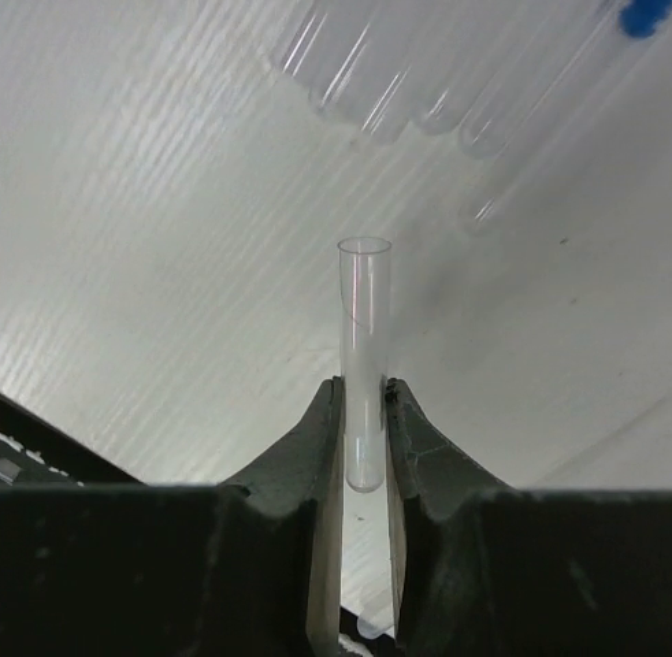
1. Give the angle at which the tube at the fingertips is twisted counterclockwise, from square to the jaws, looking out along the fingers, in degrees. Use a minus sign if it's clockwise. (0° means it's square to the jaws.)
1
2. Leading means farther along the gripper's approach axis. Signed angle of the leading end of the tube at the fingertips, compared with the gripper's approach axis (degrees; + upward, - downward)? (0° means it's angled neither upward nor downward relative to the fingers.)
48
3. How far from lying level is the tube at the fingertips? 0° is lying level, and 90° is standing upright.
15 deg
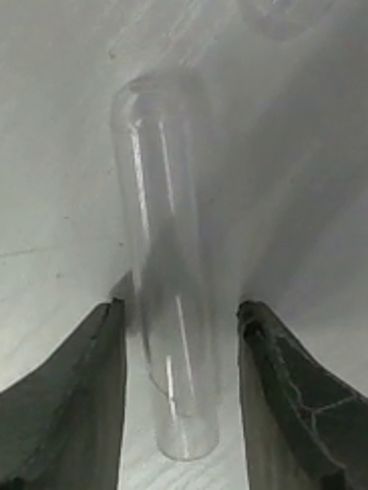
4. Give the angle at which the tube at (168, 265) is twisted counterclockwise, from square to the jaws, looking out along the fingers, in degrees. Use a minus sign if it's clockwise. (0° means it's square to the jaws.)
6
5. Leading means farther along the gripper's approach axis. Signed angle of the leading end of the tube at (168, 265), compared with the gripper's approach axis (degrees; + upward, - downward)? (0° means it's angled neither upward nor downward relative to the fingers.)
69
